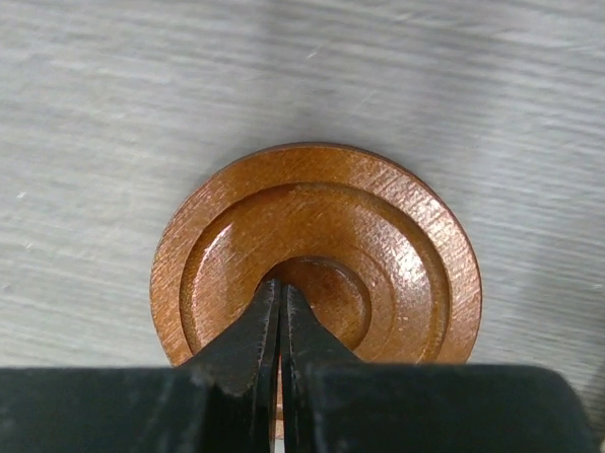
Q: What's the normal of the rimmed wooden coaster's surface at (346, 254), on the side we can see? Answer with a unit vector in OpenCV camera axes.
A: (-0.08, 0.26, -0.96)
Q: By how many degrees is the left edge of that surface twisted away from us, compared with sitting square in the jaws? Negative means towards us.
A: 7
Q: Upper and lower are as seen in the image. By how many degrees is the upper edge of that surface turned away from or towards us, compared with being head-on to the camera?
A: Towards us by 19°
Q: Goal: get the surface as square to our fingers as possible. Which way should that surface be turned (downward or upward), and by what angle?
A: Turn it downward by 33°
